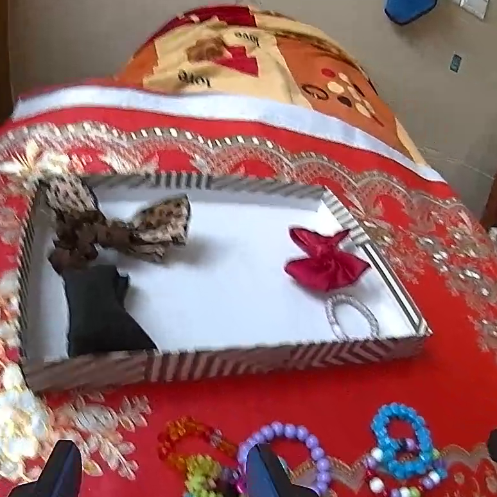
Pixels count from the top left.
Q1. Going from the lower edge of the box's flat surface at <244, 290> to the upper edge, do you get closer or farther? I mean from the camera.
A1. farther

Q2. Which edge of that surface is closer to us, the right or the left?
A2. left

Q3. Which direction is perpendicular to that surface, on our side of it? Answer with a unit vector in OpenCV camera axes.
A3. (0.26, -0.77, -0.58)

